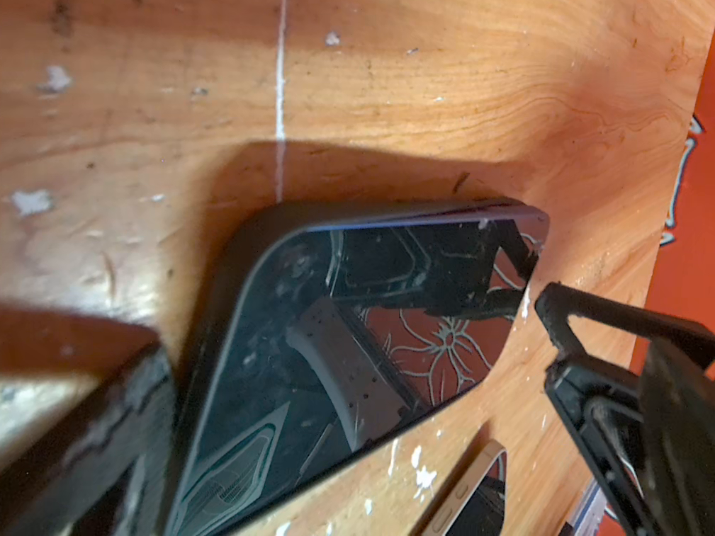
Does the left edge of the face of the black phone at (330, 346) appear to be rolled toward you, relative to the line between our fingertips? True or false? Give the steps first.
Normal (right, down, forward): (0.65, 0.46, -0.60)
Line between the fingertips: (1.00, 0.01, -0.07)
Result: true

